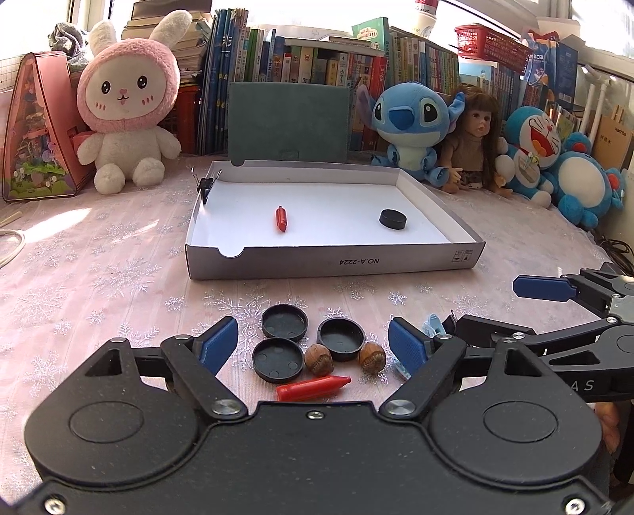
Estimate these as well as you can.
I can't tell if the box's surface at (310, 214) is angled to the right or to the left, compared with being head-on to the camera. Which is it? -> Right.
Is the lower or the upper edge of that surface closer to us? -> Lower.
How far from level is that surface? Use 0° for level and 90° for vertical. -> 0°.
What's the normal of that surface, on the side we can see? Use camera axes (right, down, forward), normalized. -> (0.12, -0.80, -0.59)
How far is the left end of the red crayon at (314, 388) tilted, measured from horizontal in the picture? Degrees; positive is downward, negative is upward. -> 12
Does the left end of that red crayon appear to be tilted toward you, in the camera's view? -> Yes.
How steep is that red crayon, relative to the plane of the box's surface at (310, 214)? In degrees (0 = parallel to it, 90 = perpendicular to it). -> 1°.
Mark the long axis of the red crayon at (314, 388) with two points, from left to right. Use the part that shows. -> (276, 396) and (351, 379)
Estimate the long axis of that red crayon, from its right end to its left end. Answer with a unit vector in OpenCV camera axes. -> (-0.95, 0.10, -0.31)
